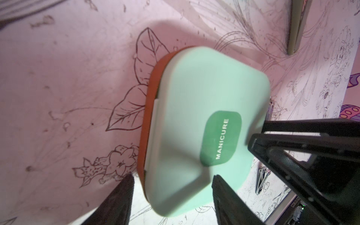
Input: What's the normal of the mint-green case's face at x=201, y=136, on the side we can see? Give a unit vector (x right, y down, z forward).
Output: x=0.49, y=0.24, z=-0.84
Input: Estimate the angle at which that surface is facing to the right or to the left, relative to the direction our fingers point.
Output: right by 27 degrees
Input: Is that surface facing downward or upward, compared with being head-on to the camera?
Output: down
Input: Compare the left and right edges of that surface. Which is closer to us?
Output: left
